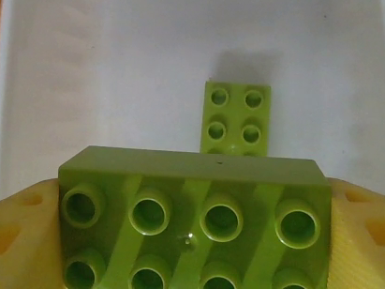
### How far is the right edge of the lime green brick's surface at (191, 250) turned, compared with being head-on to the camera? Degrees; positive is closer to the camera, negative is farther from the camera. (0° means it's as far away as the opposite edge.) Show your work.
Normal (right, down, forward): x=-0.05, y=0.28, z=-0.96
Result: 4

